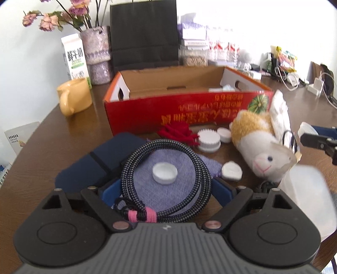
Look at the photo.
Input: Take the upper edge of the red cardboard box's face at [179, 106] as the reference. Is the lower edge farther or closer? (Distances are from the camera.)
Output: Farther.
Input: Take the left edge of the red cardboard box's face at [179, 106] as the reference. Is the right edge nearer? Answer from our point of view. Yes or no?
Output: No.
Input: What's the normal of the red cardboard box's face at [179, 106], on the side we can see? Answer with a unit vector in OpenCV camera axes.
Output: [0.18, 0.62, -0.76]
